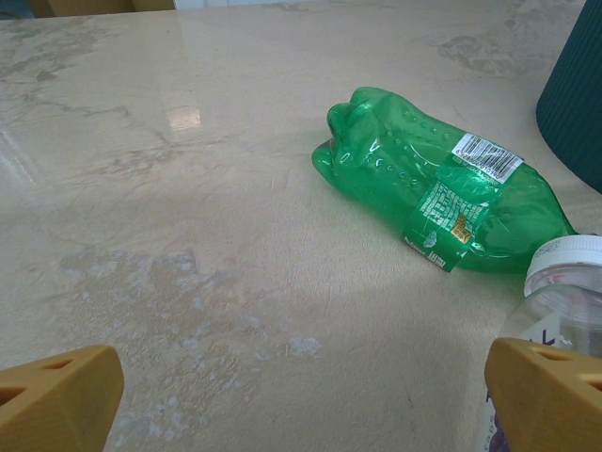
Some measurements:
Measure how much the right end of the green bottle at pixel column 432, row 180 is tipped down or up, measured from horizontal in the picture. down by 33 degrees
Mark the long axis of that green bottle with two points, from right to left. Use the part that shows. column 553, row 258 and column 327, row 114
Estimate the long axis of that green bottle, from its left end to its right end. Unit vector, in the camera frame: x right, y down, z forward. [0.76, 0.59, -0.28]
